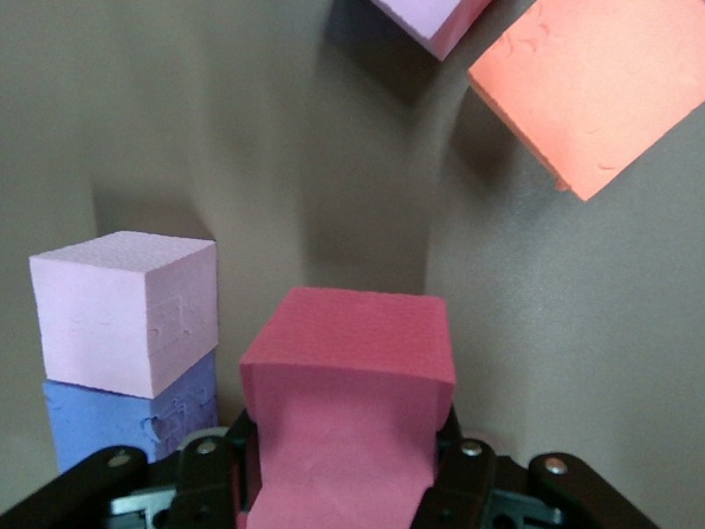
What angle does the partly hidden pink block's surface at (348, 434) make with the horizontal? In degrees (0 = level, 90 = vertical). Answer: 6 degrees.
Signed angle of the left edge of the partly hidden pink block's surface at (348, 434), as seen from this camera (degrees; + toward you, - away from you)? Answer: -10
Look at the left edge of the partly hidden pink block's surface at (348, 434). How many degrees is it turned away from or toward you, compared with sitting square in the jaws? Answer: 5 degrees away from me.
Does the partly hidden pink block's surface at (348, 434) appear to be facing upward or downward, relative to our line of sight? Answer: Downward.
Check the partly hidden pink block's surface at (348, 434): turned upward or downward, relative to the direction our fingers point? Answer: Downward.
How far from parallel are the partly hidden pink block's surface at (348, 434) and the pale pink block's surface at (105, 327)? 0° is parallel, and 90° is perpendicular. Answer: 5 degrees.
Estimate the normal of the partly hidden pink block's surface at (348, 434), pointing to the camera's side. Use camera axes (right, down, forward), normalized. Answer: [-0.14, 0.29, -0.95]
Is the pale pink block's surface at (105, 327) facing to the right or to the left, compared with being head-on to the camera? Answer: To the left.
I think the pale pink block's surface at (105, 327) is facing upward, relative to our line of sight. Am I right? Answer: No.
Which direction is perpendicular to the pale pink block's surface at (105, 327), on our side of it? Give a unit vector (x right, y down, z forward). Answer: [-0.23, 0.29, -0.93]
